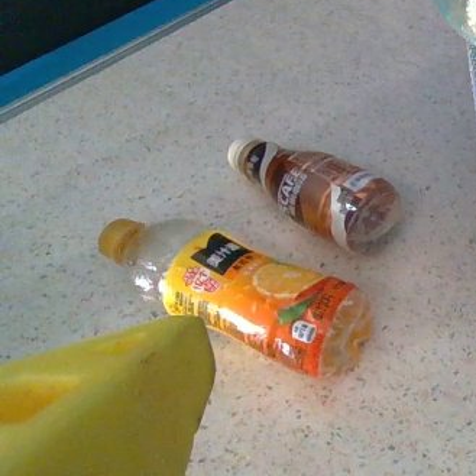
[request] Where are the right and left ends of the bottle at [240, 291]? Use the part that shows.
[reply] [363, 350] and [105, 226]
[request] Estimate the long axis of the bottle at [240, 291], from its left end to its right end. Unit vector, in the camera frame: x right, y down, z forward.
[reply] [0.74, 0.36, -0.56]
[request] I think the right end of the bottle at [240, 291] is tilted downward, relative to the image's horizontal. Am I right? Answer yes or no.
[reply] Yes.
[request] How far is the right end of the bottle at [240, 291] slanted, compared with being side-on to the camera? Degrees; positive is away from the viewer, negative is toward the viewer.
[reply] -33
